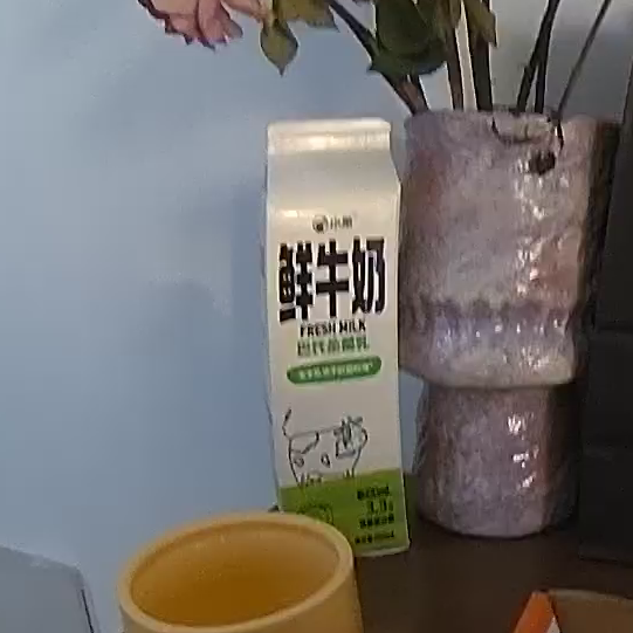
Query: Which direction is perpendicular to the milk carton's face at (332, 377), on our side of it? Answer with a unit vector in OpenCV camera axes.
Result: (0.12, 0.15, -0.98)
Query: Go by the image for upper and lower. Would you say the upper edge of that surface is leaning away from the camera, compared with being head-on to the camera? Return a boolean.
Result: False
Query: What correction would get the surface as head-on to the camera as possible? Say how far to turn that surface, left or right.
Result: Turn it left by 8°
